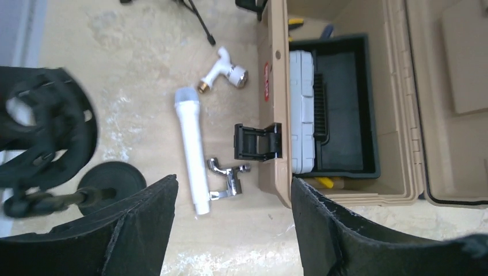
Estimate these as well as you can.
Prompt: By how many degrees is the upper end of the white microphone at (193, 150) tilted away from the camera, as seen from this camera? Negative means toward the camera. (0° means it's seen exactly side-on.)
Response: 1

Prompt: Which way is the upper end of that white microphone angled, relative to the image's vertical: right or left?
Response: Left.

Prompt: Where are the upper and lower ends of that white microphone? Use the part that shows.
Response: (184, 87) and (203, 214)

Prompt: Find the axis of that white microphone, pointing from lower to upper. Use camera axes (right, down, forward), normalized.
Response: x=-0.16, y=-0.99, z=0.04

